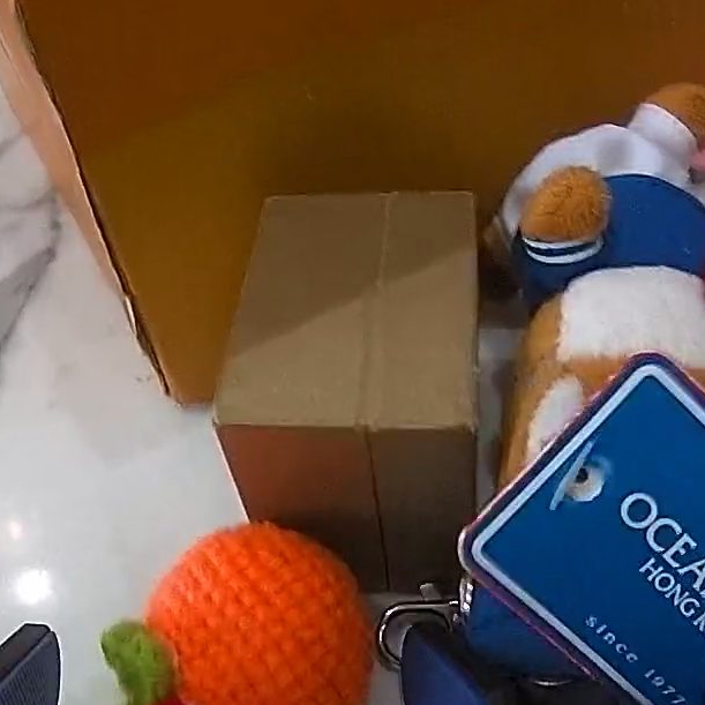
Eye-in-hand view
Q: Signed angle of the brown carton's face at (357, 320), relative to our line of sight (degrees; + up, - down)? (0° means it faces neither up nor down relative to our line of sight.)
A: 42
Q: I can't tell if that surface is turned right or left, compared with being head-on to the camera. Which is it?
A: left
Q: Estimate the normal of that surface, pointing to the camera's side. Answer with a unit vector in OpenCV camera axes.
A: [-0.12, -0.63, -0.77]
